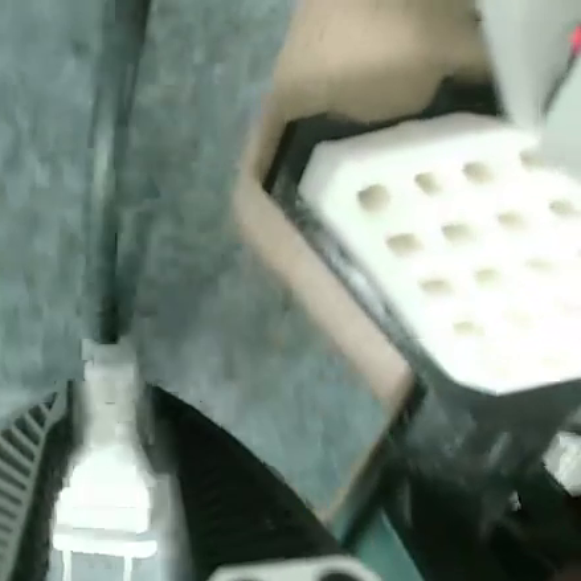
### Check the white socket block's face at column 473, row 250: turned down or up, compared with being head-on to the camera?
Down.

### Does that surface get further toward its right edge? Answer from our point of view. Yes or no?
Yes.

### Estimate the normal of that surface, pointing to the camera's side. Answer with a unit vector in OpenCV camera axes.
(0.19, 0.24, -0.95)

